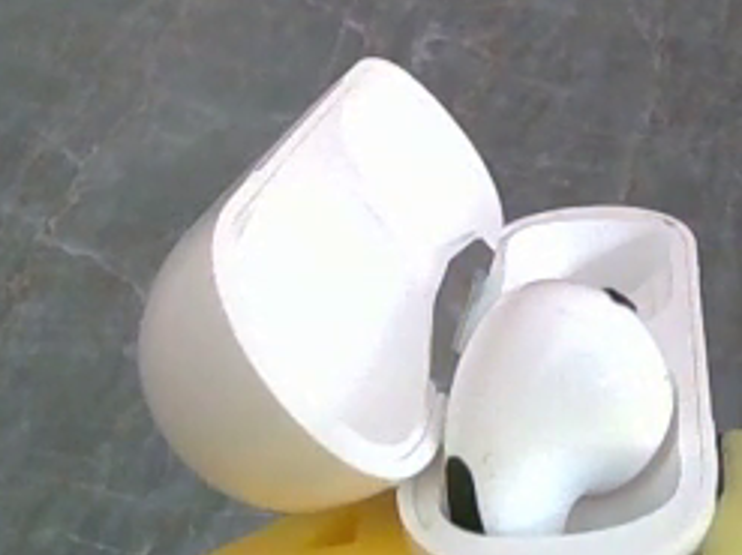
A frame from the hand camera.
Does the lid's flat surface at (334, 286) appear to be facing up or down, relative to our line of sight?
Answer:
Up
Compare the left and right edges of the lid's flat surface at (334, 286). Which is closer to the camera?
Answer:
Left
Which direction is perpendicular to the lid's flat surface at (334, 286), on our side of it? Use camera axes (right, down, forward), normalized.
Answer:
(0.74, -0.54, -0.40)
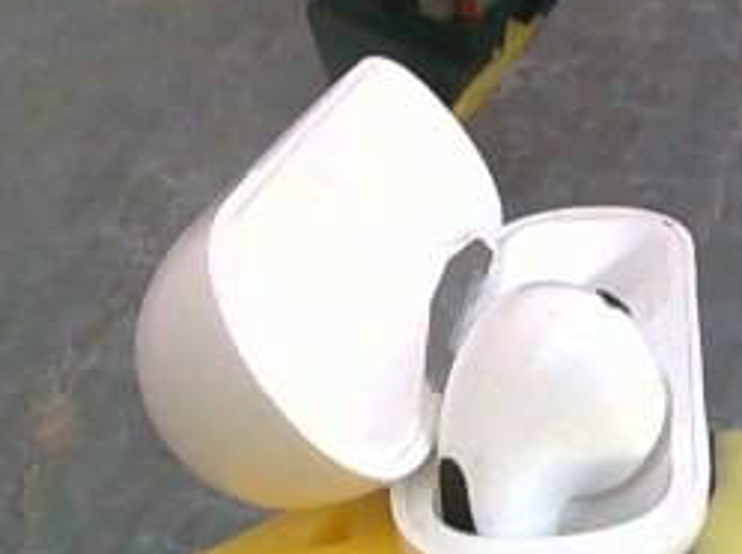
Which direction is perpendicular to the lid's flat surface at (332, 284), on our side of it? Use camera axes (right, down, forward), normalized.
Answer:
(0.67, -0.45, -0.60)
